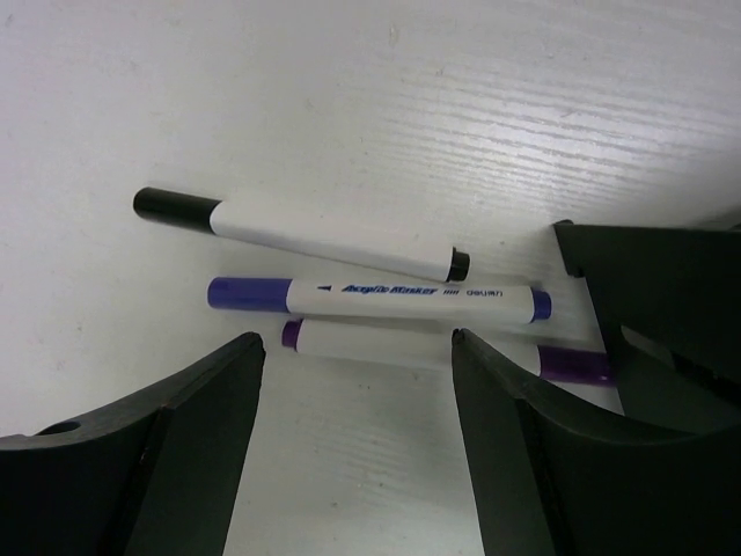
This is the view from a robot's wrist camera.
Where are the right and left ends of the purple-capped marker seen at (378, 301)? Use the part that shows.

(551, 309) and (207, 292)

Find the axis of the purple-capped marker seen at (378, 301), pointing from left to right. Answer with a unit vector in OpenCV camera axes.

x=1.00, y=0.04, z=-0.05

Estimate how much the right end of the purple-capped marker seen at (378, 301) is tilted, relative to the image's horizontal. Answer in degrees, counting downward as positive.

3

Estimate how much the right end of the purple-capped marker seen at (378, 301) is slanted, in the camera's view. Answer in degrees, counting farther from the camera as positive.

-2

